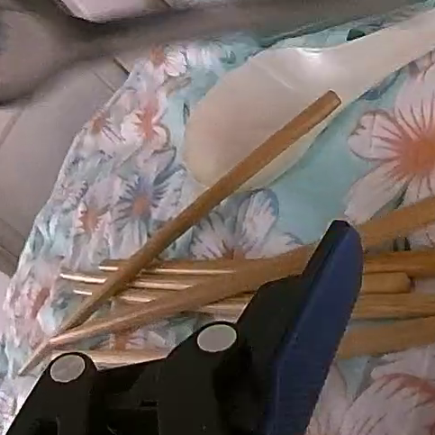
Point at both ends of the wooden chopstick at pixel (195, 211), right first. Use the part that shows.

(337, 95) and (62, 331)

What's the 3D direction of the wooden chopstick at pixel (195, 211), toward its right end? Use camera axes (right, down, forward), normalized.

(0.68, -0.54, -0.50)

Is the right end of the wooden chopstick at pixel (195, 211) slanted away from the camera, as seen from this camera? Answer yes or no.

no

